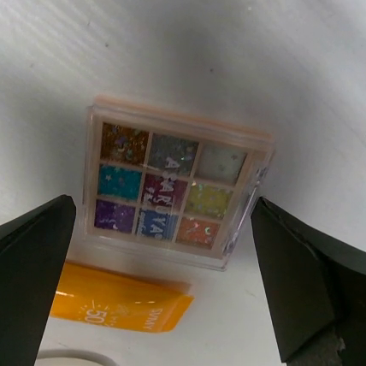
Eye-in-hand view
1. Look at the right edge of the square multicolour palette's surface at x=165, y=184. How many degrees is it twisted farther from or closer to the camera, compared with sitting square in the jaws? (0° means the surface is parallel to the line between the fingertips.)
closer by 4°
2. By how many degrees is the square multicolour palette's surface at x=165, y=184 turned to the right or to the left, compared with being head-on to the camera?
left by 8°
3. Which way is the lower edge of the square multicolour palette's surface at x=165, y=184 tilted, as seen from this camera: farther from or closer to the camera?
farther
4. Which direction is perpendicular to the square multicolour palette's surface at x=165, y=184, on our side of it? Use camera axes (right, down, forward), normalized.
x=-0.06, y=0.60, z=-0.80
